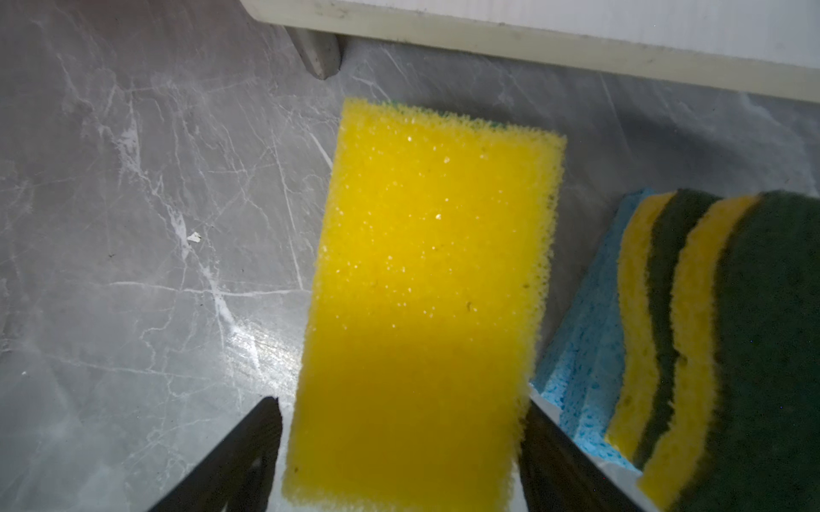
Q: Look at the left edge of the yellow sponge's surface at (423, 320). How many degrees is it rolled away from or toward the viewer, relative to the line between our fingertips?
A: away by 2 degrees
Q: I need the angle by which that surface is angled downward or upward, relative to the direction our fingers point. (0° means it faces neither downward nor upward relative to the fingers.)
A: up by 30 degrees
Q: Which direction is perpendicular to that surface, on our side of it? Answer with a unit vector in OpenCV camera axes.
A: (0.01, -0.03, -1.00)
